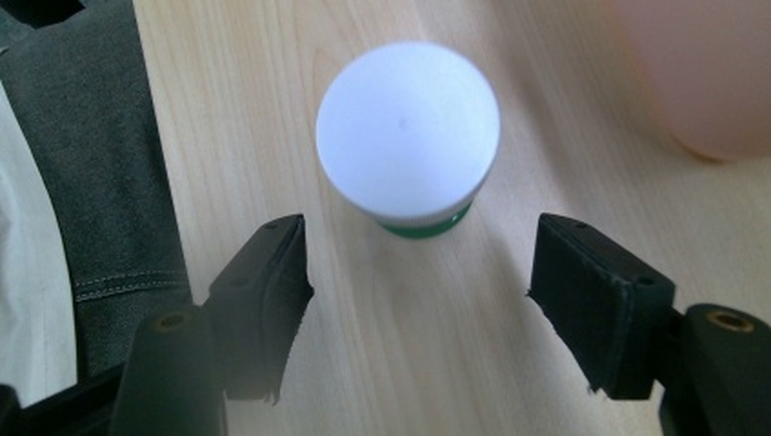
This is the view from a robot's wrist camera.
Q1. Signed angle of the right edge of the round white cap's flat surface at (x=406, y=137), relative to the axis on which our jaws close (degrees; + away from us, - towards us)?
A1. -8

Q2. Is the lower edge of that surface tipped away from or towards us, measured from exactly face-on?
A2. towards us

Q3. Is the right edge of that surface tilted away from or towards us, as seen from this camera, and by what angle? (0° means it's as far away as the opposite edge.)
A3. towards us by 5°

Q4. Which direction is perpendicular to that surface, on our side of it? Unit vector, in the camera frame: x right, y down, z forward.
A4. [-0.14, -0.14, -0.98]

